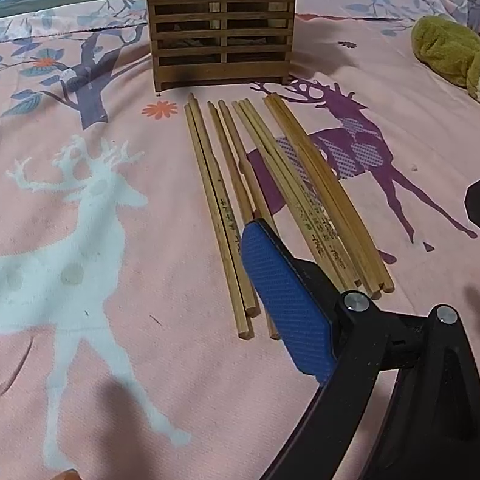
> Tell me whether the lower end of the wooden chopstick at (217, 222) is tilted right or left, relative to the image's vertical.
right
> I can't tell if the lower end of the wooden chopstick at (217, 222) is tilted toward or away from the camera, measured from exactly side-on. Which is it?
toward the camera
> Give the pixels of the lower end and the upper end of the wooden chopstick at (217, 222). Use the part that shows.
(243, 340) and (184, 104)
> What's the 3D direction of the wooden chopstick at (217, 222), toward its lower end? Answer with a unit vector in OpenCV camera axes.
(0.24, 0.79, -0.56)
